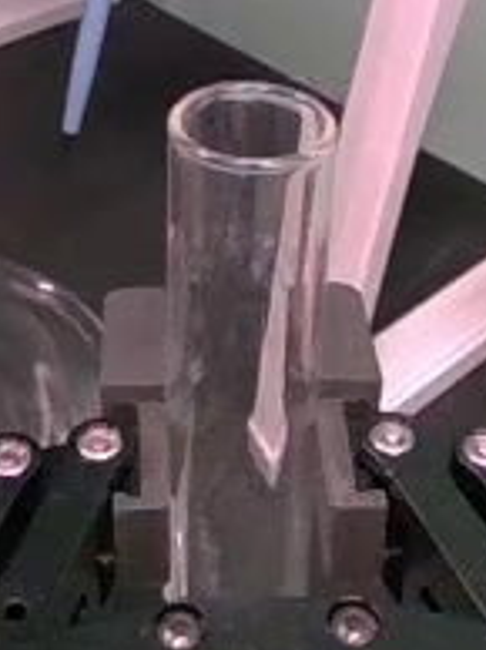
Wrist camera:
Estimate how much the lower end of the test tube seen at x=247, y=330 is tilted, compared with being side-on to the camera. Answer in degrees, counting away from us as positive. 27
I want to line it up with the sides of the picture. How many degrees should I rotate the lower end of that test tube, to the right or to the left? Turn it to the right by 1 deg
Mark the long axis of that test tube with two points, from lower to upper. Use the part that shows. x=239, y=603 and x=253, y=84
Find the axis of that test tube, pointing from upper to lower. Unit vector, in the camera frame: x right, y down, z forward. (-0.03, 0.90, 0.44)
